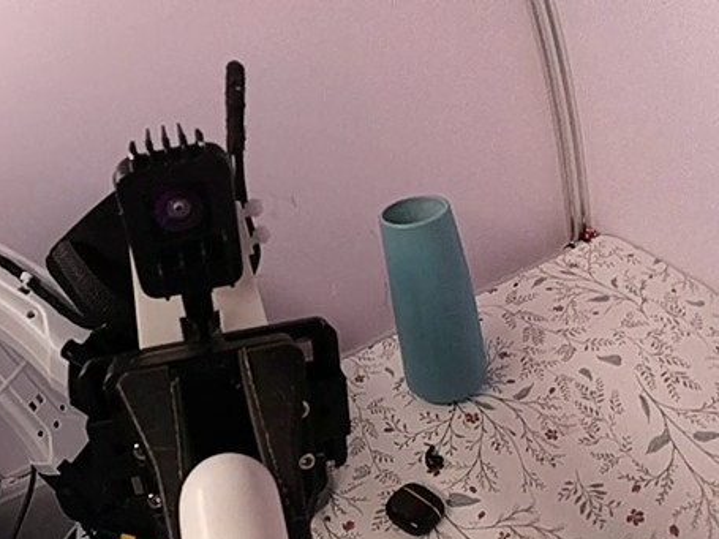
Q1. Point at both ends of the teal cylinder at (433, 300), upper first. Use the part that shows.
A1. (411, 197) and (449, 403)

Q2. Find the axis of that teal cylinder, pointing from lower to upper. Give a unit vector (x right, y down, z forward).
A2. x=-0.23, y=-0.88, z=-0.41

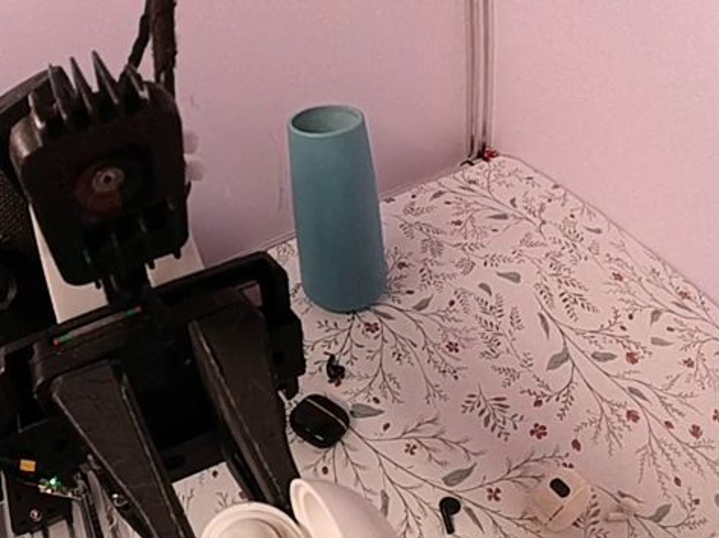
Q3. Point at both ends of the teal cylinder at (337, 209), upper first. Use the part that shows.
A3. (321, 106) and (350, 312)

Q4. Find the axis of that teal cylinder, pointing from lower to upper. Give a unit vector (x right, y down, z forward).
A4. x=-0.08, y=-0.79, z=-0.61

